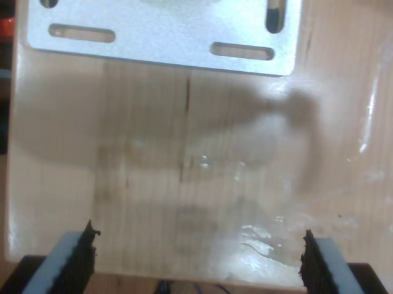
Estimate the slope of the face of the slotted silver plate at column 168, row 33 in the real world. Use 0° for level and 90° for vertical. 1 deg.
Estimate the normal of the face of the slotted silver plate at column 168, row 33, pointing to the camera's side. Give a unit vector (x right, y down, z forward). [0.00, 0.16, -0.99]
